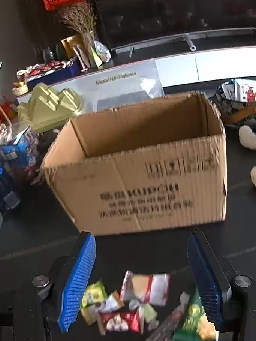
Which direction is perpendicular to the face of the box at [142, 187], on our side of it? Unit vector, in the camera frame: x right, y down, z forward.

x=-0.09, y=0.64, z=-0.76

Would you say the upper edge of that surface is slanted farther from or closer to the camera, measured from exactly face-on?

closer

